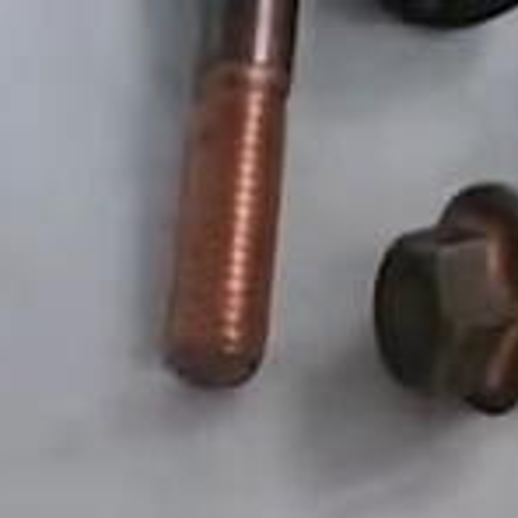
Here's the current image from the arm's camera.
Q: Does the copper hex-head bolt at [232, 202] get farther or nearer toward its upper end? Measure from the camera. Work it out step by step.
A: Ends: upper [256, 1]; lower [209, 387]
Axis, lower to upper (right, down, forward): [0.06, -0.86, 0.51]
Result: farther
